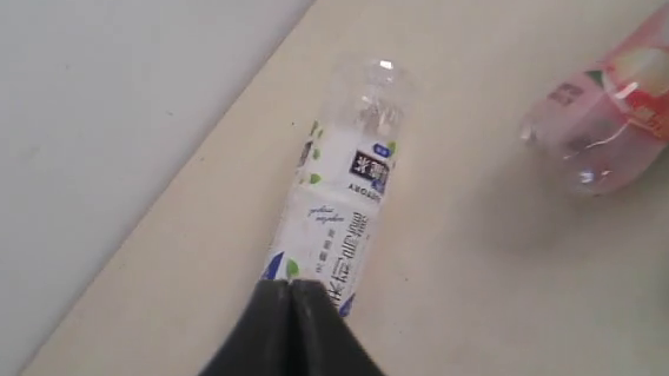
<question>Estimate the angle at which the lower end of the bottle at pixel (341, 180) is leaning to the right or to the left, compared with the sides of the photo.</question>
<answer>to the left by 17 deg</answer>
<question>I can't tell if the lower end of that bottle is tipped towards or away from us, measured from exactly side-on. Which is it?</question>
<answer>towards us</answer>
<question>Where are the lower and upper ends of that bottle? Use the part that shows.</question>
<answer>(304, 303) and (379, 58)</answer>
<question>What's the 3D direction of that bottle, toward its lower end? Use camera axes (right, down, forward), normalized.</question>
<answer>[-0.29, 0.93, -0.21]</answer>
